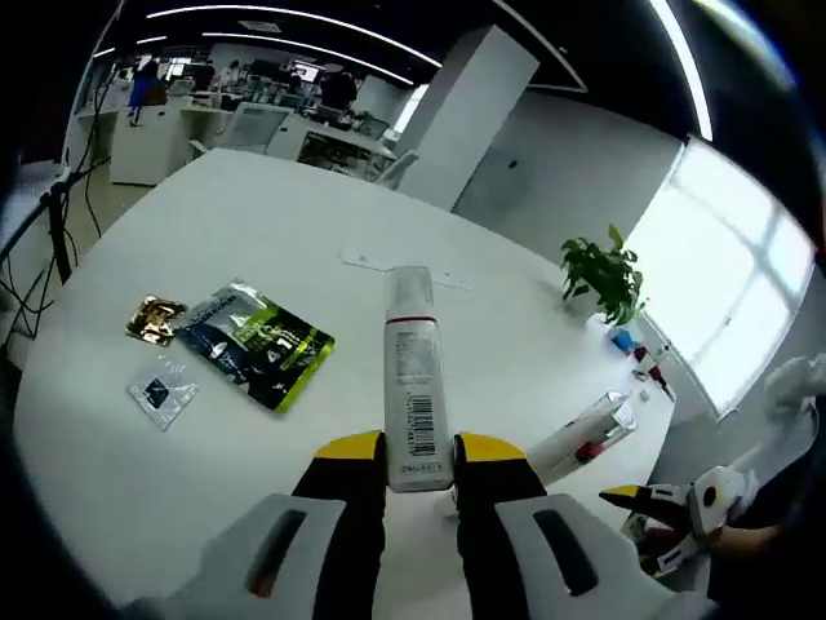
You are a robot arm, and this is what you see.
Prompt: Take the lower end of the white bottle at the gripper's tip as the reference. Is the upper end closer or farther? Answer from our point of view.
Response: Farther

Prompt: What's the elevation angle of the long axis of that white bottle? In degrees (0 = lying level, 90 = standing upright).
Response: 12°

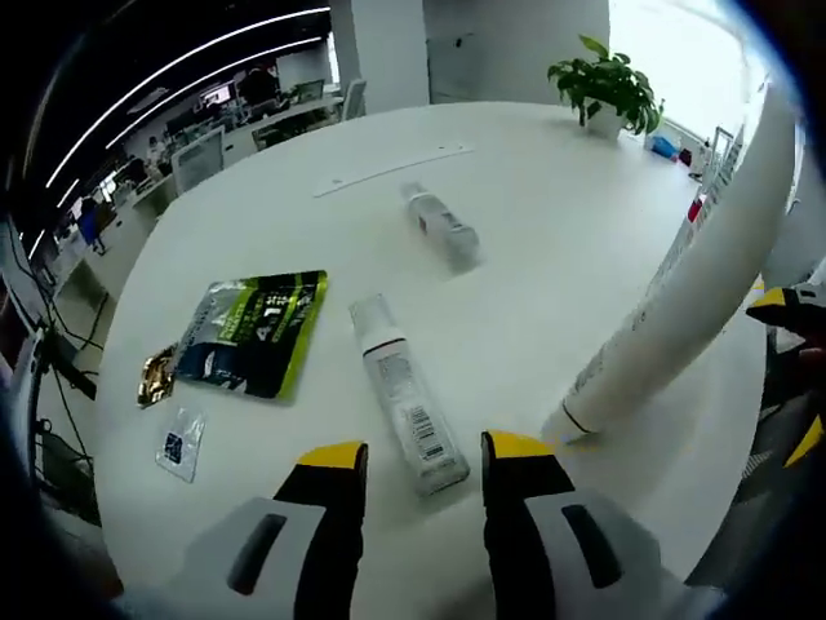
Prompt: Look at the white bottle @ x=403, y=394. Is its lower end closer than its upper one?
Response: Yes

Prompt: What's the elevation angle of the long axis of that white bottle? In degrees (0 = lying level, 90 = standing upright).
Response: 3°

